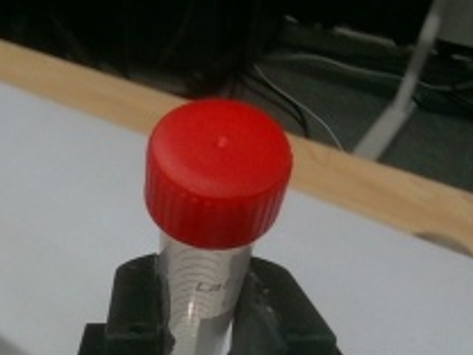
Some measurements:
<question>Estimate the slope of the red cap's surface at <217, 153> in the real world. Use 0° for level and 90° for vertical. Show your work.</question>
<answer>Normal (right, down, forward): (0.15, -0.66, -0.74)
Up: (0.10, -0.79, -0.60)
Result: 12 degrees</answer>
